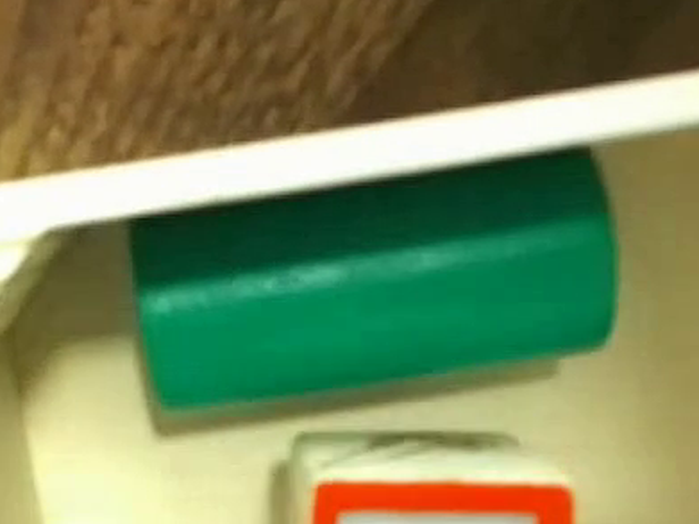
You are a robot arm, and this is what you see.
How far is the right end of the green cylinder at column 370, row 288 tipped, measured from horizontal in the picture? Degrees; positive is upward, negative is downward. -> 10
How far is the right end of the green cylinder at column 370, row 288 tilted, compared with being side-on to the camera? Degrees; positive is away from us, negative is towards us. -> 5
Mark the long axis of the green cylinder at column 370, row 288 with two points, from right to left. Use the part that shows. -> column 615, row 246 and column 140, row 327
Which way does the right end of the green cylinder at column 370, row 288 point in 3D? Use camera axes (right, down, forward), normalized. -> (0.99, -0.15, 0.08)
